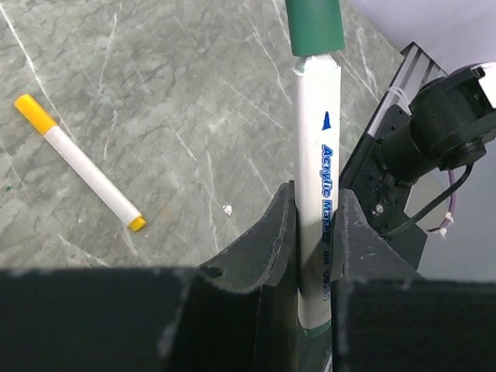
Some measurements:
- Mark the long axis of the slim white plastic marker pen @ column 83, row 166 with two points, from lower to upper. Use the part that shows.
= column 141, row 229 and column 19, row 97
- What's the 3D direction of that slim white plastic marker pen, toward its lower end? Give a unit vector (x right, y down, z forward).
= (0.67, 0.74, -0.02)
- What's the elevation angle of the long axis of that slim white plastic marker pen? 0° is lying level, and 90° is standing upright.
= 0°
